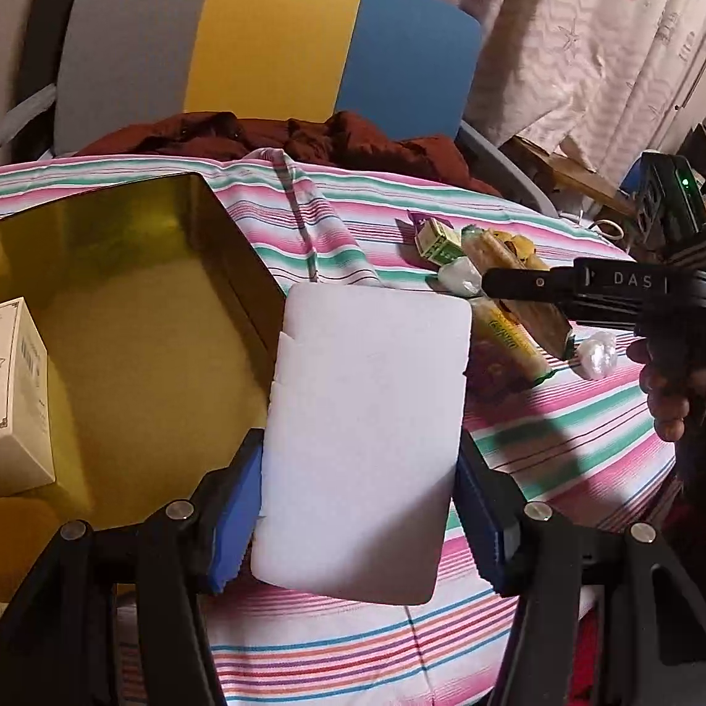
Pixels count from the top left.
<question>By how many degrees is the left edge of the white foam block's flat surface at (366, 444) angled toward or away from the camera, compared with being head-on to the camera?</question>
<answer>Away by 1 degree</answer>
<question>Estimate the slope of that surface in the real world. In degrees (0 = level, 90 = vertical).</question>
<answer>34 degrees</answer>
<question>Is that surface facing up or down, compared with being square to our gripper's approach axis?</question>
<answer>Up</answer>
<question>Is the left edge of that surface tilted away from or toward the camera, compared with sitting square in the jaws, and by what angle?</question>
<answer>Away by 4 degrees</answer>
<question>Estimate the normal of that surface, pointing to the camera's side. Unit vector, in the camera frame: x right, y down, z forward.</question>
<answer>[-0.06, -0.18, -0.98]</answer>
